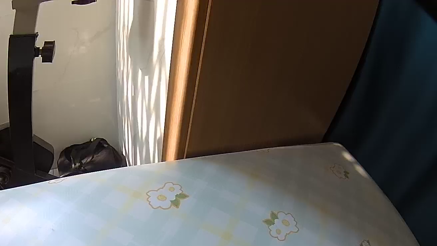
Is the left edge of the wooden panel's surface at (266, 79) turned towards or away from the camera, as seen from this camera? towards
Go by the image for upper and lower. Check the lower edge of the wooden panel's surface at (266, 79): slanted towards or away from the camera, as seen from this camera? away
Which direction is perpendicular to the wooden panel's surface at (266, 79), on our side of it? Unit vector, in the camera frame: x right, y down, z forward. [0.45, 0.54, -0.72]
